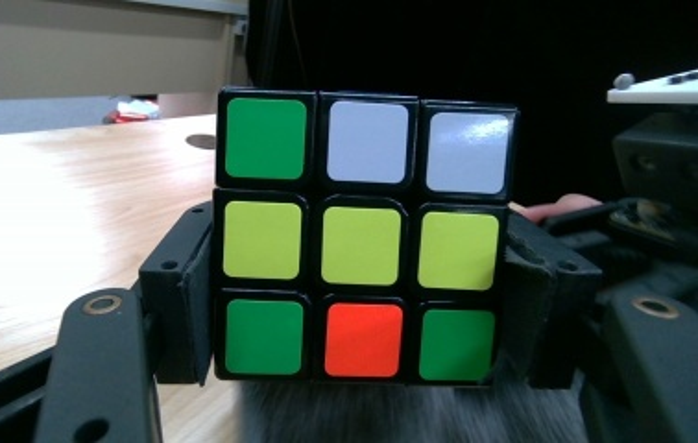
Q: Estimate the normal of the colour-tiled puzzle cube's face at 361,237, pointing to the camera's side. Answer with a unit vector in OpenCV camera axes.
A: [0.09, 0.11, -0.99]
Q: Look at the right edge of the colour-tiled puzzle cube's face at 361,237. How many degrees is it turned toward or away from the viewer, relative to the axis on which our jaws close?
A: toward by 1°
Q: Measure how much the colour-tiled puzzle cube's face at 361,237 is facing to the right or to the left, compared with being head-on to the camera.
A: right by 7°
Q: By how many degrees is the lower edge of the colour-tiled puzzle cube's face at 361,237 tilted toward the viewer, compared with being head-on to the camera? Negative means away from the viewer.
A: -9
